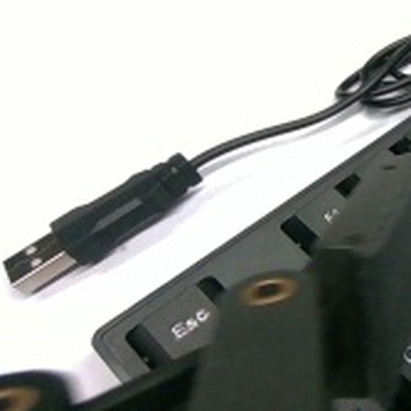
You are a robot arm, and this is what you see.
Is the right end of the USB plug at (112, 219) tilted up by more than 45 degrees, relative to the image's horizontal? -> No.
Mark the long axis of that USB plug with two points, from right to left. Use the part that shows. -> (194, 166) and (12, 283)
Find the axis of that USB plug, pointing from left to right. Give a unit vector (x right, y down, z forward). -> x=0.79, y=-0.62, z=0.05
